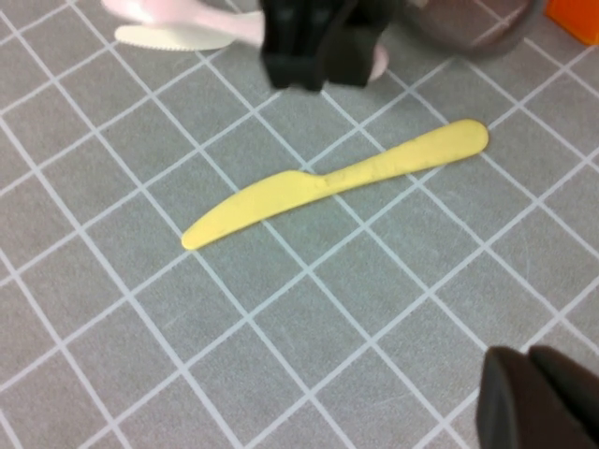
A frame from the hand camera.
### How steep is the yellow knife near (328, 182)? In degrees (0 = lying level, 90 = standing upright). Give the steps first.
Ends: left (176, 229); right (488, 133)
Axis, right to left (right, down, forward): [-0.95, 0.30, -0.08]
Up: [-0.04, -0.41, -0.91]
Result: 1 deg

